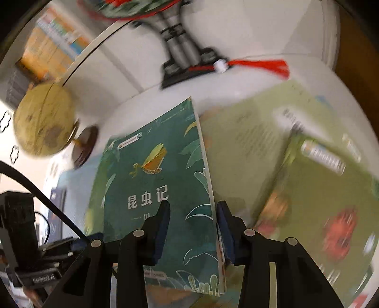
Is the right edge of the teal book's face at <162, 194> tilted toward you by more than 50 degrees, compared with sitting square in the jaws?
No.
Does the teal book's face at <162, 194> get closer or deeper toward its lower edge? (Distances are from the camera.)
Closer.
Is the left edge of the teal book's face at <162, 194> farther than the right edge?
Yes.
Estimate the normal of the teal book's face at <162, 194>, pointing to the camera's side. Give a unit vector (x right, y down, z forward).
[-0.48, -0.43, -0.77]
